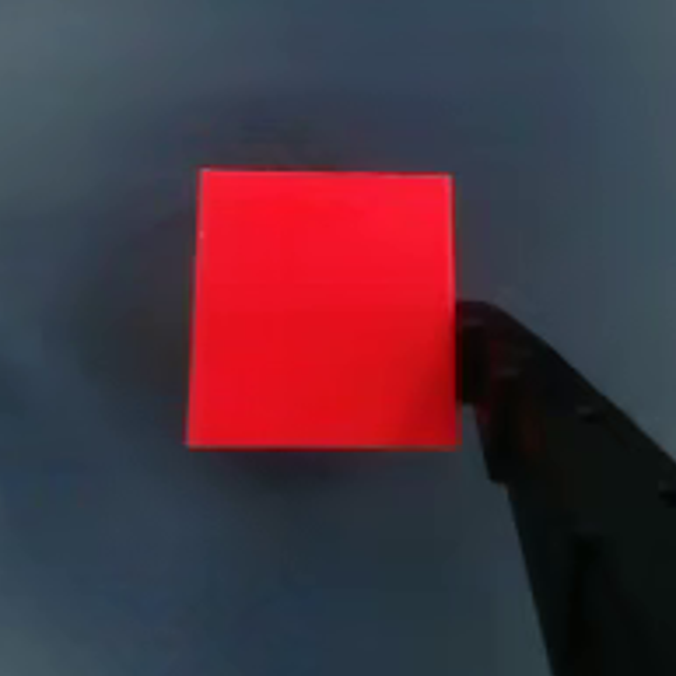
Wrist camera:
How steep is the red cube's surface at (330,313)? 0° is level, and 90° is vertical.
3 degrees
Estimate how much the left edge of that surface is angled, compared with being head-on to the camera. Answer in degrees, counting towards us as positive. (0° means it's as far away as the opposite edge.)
5
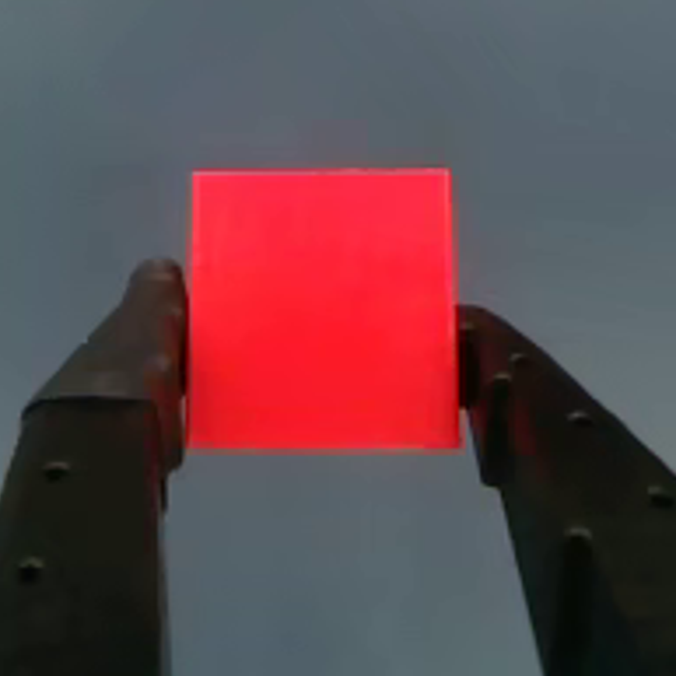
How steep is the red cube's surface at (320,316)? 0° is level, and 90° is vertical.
6 degrees
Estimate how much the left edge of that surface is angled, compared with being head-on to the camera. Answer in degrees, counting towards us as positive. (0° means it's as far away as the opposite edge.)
-1
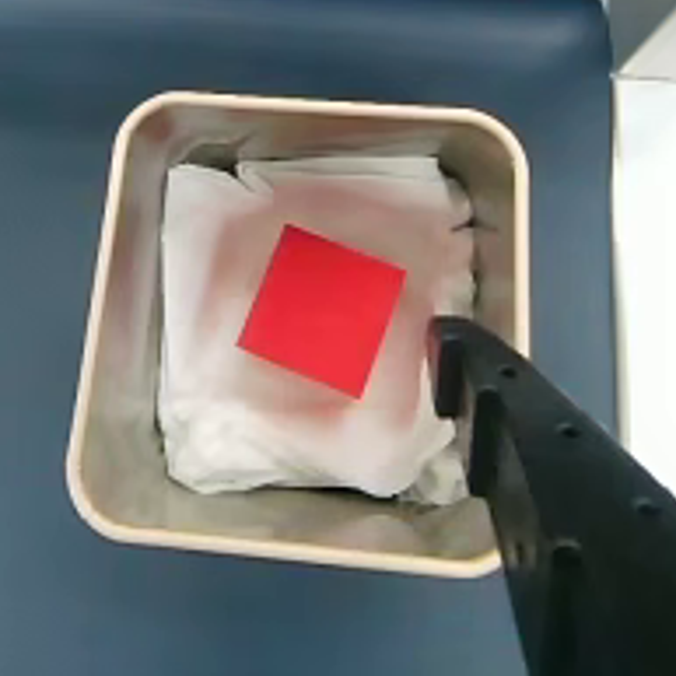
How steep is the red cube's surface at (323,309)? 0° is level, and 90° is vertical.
3 degrees
